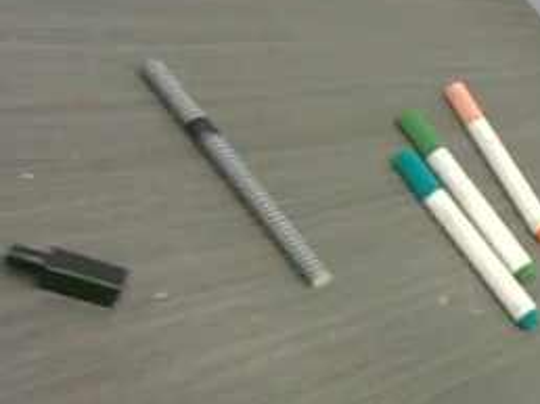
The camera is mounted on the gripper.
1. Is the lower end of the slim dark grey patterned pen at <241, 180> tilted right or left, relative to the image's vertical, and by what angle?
38 deg right.
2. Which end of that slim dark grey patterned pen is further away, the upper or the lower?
Upper.
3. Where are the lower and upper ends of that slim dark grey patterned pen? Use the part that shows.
<324, 284> and <147, 61>
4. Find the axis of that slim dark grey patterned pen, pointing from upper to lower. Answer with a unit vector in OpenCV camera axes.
x=0.48, y=0.75, z=-0.45
